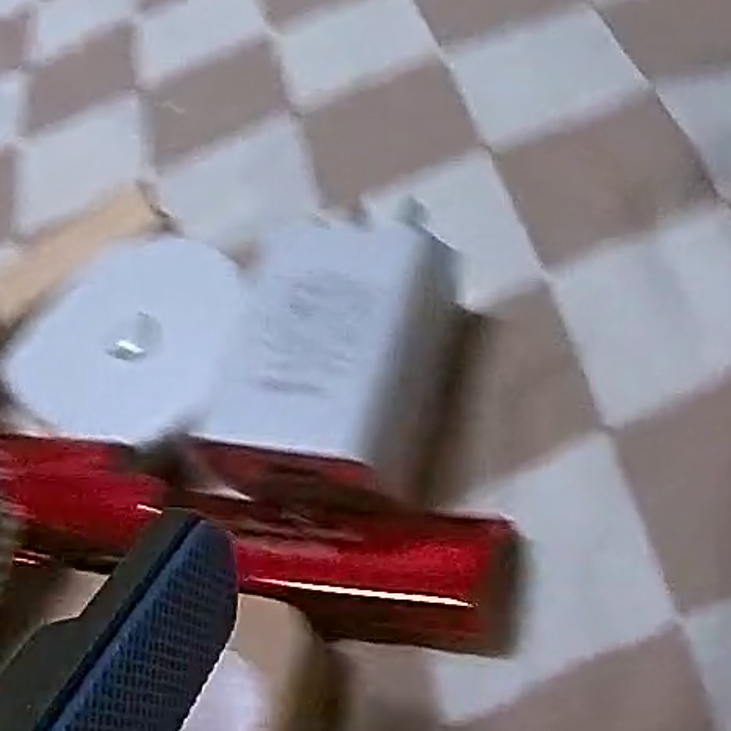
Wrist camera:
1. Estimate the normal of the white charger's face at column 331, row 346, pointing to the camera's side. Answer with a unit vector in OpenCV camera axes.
x=-0.31, y=-0.53, z=-0.79
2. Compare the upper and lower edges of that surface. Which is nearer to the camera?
lower
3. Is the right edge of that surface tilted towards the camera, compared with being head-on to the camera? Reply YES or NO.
YES
